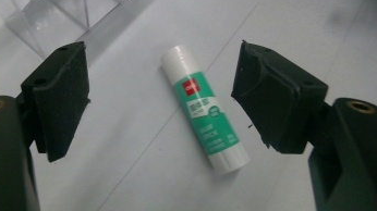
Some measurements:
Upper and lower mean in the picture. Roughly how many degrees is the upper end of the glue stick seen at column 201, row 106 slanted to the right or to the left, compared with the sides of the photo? to the left by 26 degrees
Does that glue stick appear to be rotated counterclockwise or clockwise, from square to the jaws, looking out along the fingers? counterclockwise
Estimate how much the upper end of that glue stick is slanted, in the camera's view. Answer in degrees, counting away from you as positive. 5
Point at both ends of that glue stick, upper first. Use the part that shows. column 173, row 48 and column 232, row 171
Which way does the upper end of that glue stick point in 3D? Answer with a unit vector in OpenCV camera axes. x=-0.42, y=-0.90, z=0.10
